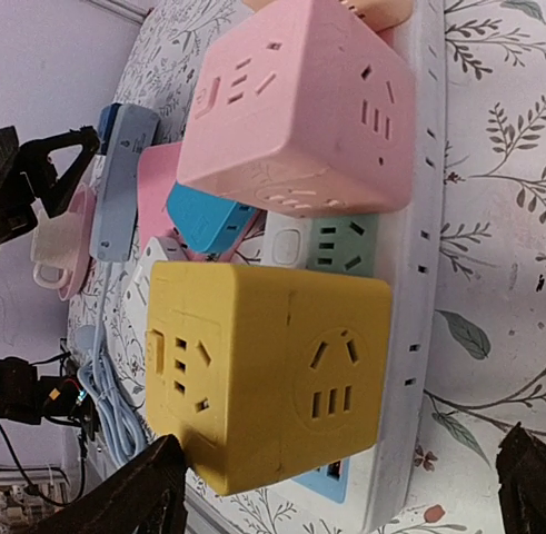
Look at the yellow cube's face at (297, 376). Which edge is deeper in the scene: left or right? the right edge
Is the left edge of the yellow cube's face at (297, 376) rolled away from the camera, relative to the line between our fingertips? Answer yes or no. no
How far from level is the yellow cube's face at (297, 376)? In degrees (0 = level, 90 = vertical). 85 degrees
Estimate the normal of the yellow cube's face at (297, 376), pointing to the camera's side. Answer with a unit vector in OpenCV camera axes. [0.60, 0.03, -0.80]
